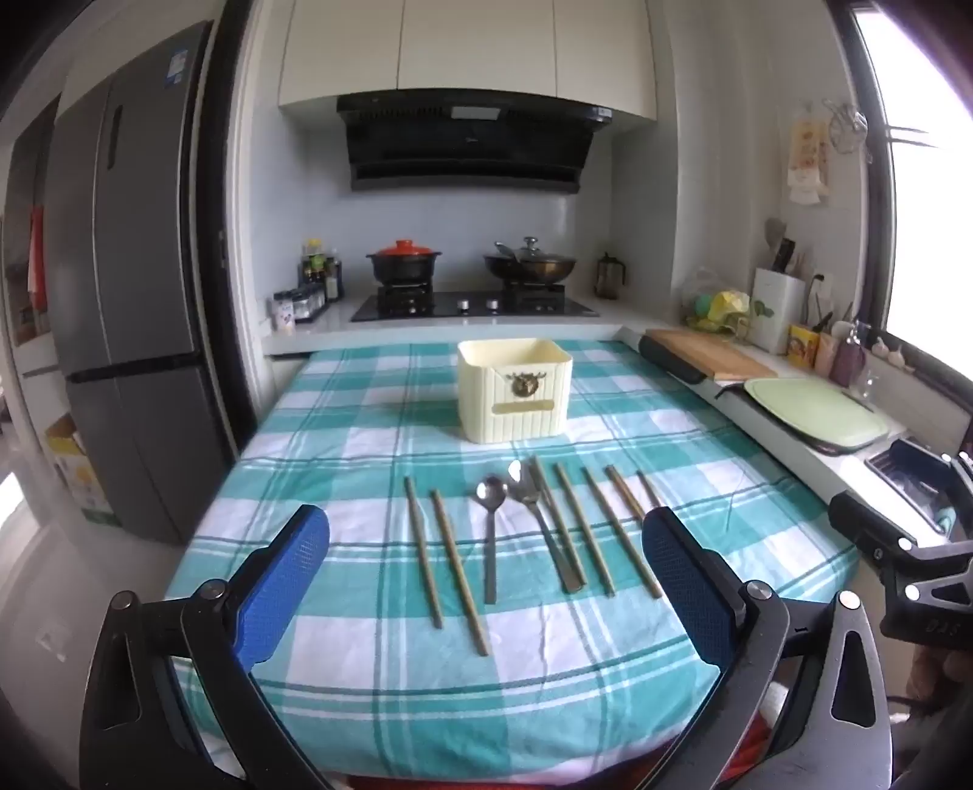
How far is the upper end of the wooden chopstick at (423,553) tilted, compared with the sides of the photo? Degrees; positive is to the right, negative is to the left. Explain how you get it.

Ends: upper (408,476); lower (440,628)
Result: -12

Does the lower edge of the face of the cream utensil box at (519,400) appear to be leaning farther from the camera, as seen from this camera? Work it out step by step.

Normal (right, down, forward): [0.21, 0.42, -0.88]
Result: yes

